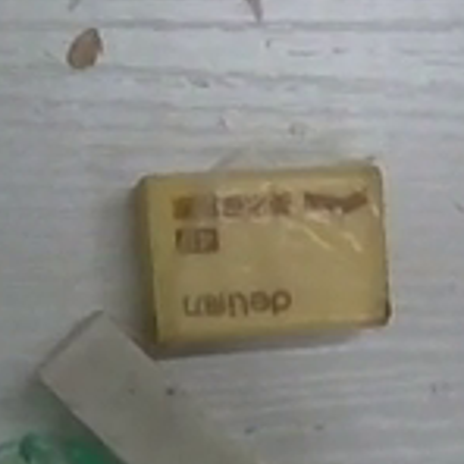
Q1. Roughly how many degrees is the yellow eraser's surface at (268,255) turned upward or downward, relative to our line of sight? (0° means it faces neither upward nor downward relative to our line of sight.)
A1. upward by 3°

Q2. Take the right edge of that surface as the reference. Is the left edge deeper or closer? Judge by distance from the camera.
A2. closer

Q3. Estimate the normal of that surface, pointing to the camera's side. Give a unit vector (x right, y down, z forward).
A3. [0.18, -0.06, -0.98]

